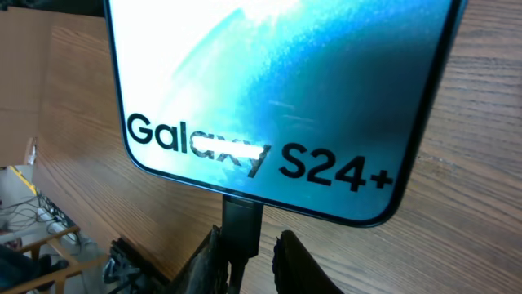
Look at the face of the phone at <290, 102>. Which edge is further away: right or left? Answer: left
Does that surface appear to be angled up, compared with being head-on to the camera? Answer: no
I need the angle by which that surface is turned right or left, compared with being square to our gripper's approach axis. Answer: left by 17°
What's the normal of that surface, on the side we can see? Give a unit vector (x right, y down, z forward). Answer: [-0.28, 0.32, -0.91]
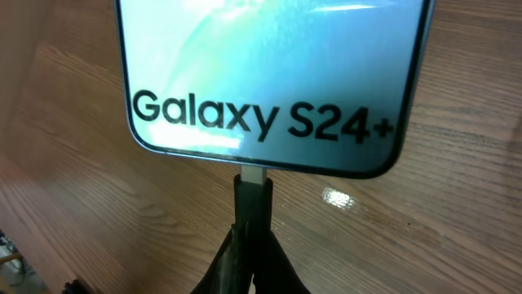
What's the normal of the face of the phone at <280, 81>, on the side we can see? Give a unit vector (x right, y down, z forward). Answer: [-0.18, 0.28, -0.94]
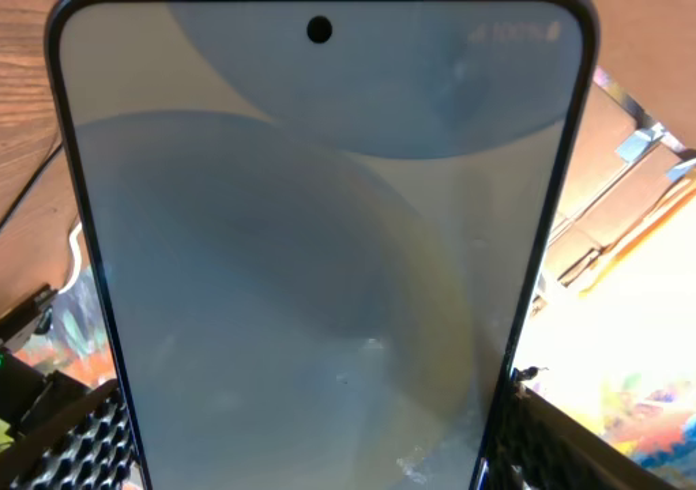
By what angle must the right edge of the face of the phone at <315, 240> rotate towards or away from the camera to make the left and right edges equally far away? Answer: 0°
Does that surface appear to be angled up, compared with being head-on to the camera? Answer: no
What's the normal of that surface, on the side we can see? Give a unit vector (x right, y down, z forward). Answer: [0.07, 0.40, -0.91]
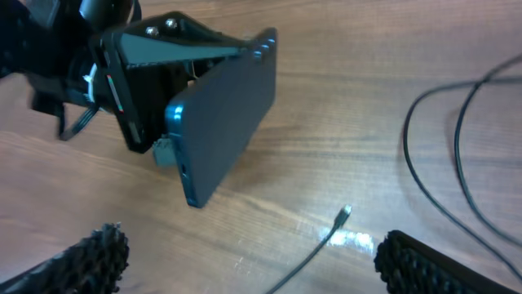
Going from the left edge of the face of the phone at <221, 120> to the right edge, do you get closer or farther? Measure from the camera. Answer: farther
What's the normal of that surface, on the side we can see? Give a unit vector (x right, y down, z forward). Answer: [0.94, 0.20, -0.28]
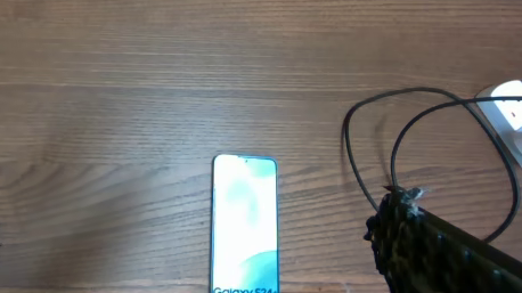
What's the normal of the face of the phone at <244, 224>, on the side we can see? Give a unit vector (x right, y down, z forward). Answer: [0.35, -0.11, -0.93]
